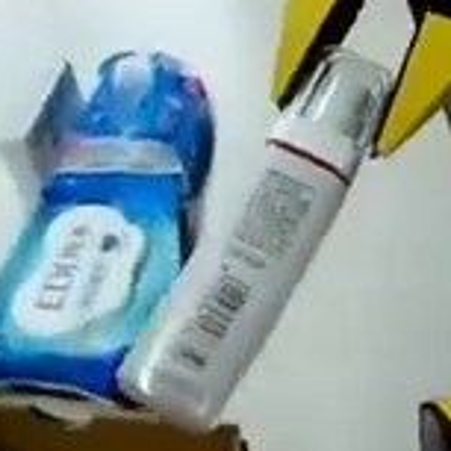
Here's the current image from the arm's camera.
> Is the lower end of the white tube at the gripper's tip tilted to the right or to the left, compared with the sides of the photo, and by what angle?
To the left by 31°.
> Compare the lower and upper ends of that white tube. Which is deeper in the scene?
The upper end.
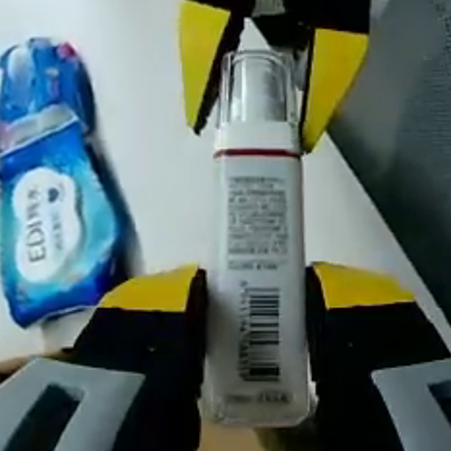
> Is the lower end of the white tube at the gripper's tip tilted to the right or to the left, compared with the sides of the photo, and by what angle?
0°.
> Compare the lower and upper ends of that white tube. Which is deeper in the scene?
The upper end.
